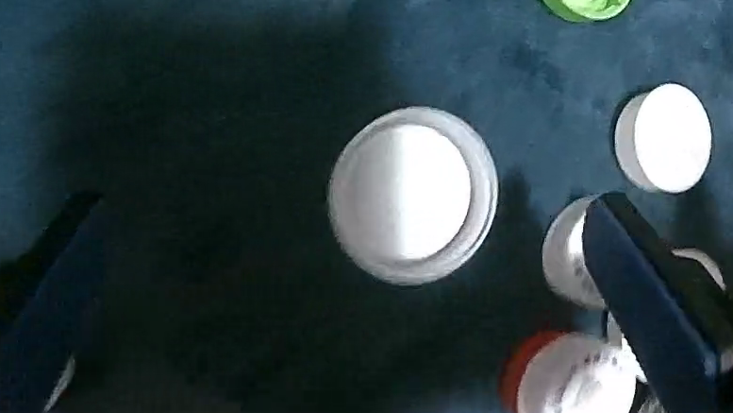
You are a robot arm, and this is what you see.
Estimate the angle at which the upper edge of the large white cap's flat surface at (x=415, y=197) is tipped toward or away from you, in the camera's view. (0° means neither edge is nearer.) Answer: 3 degrees toward me
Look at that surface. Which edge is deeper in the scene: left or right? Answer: the right edge
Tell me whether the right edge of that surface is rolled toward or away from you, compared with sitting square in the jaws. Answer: away from me
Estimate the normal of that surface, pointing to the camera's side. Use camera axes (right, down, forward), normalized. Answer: (0.18, 0.07, -0.98)
